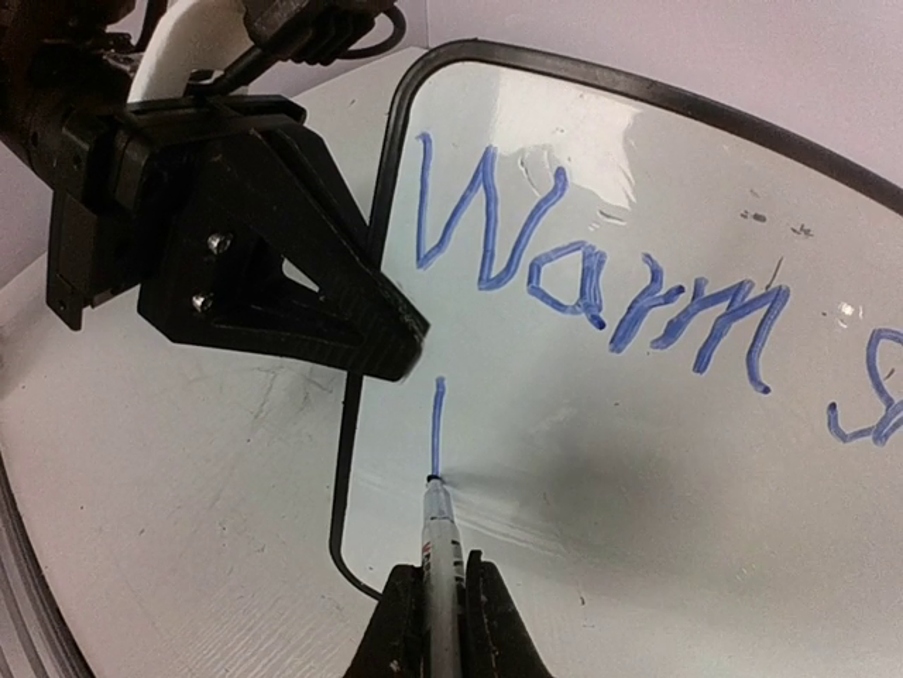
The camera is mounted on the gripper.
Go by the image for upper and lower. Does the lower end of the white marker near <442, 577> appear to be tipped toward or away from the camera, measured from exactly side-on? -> Toward.
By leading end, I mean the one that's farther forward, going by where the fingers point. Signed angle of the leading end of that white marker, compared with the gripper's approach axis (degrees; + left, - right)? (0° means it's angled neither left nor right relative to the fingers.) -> 1
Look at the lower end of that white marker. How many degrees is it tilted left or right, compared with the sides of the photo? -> Right by 2 degrees.
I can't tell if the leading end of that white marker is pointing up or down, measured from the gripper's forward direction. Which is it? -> Down.
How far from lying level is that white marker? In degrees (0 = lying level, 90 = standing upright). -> 45 degrees.
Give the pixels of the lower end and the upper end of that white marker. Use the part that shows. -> <445, 677> and <439, 476>
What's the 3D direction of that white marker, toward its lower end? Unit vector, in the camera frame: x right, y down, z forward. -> [0.04, 0.13, -0.99]
